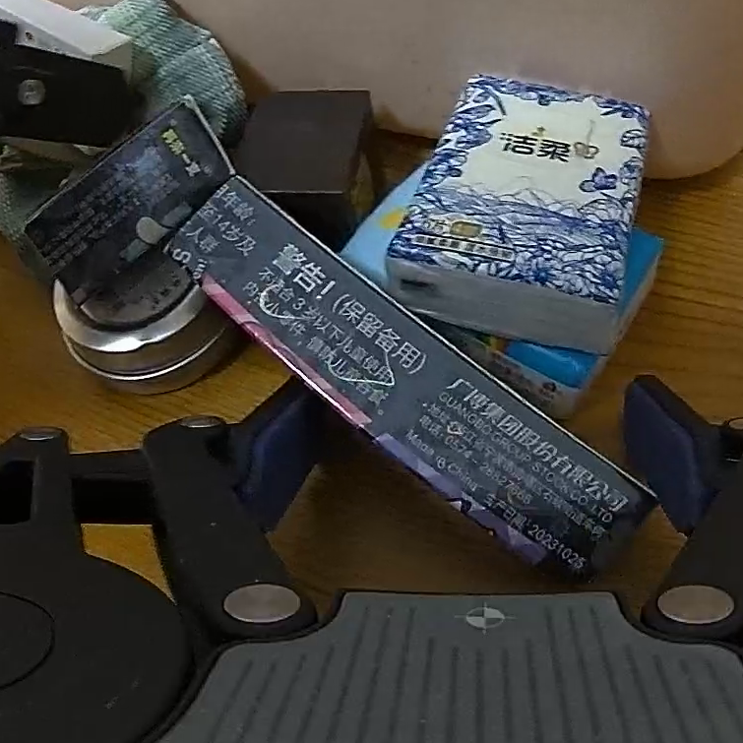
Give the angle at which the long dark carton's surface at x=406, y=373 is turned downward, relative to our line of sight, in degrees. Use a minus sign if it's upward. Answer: -25
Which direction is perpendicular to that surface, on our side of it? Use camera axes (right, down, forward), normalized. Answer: x=0.04, y=-0.43, z=-0.90
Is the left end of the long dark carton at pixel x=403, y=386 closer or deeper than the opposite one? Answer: deeper
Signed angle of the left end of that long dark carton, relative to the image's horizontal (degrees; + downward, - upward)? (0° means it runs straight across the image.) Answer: -39
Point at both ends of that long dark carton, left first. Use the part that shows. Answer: x=196, y=208 and x=620, y=549
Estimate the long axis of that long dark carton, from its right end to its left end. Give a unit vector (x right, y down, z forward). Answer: x=-0.75, y=-0.61, z=0.26
